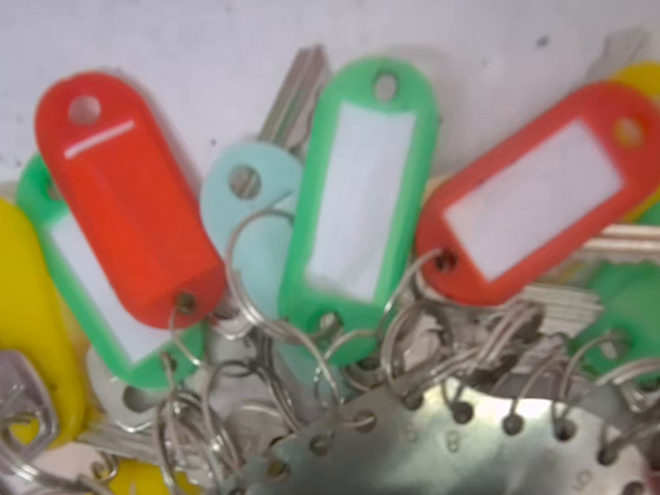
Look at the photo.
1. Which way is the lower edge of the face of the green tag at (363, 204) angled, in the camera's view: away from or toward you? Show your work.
Normal (right, down, forward): x=-0.12, y=-0.26, z=-0.96
Result: Toward me
